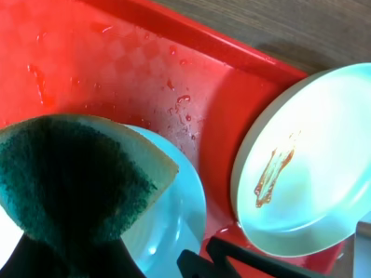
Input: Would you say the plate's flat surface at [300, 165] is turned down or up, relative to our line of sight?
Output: Down
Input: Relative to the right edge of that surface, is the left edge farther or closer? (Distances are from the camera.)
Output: Closer
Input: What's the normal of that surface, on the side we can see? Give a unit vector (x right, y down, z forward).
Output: x=0.54, y=0.36, z=-0.76
